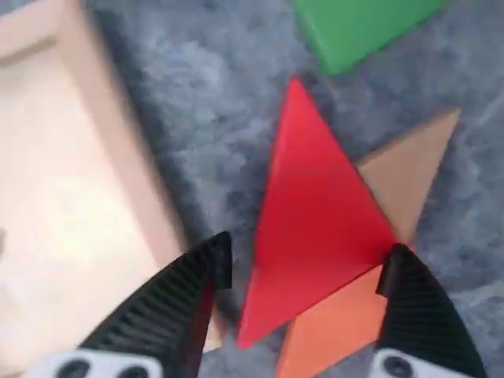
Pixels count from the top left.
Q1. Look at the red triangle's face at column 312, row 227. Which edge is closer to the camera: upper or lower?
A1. The upper edge

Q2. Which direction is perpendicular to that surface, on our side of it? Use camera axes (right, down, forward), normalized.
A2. (0.02, 0.31, -0.95)

